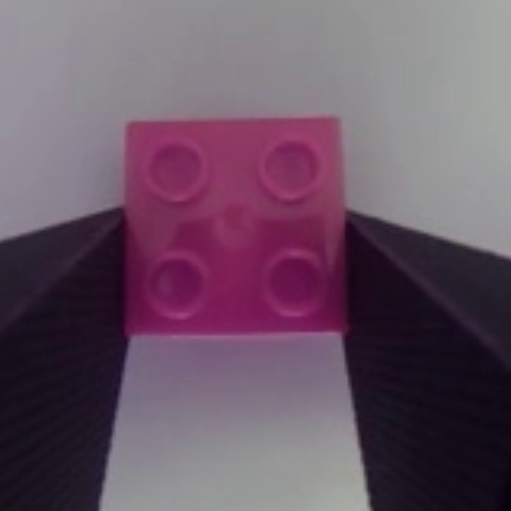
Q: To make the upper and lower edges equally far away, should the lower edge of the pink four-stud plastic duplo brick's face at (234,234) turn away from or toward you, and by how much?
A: turn it away from me by 2 degrees
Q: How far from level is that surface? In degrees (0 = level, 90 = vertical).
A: 1 degree
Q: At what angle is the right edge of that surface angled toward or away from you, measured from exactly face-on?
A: toward by 3 degrees
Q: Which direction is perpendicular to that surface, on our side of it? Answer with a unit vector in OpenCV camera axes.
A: x=-0.02, y=-0.01, z=-1.00
